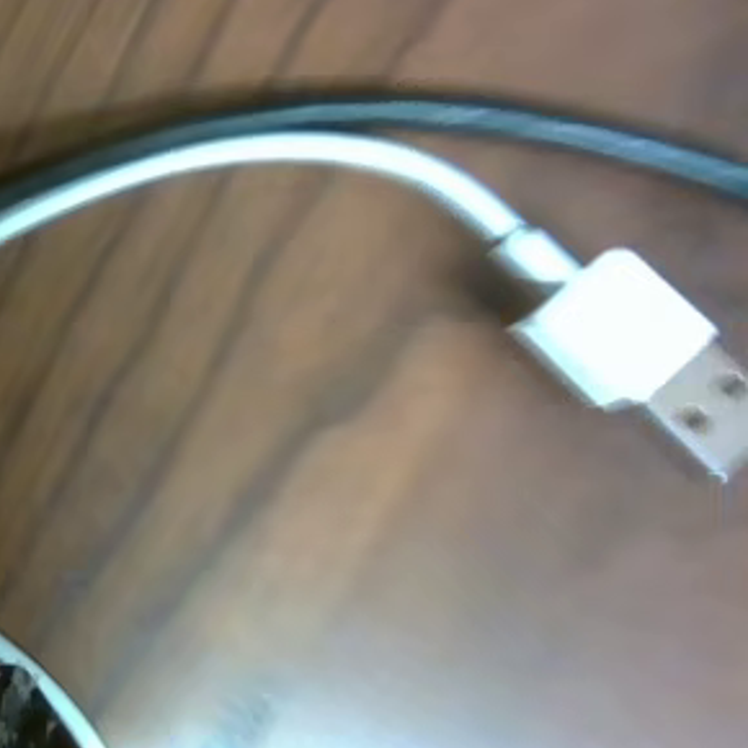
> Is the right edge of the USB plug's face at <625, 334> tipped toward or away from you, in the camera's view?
Away.
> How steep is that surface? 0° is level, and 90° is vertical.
2 degrees.
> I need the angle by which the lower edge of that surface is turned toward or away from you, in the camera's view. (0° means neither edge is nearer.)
4 degrees toward.
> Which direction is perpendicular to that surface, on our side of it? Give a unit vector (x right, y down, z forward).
[0.40, -0.03, -0.92]
